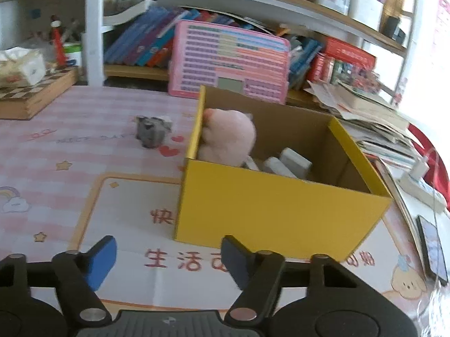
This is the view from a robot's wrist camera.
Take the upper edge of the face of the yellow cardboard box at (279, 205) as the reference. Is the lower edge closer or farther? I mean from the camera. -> farther
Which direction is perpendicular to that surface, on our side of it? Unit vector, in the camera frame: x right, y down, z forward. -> x=0.00, y=0.59, z=-0.80
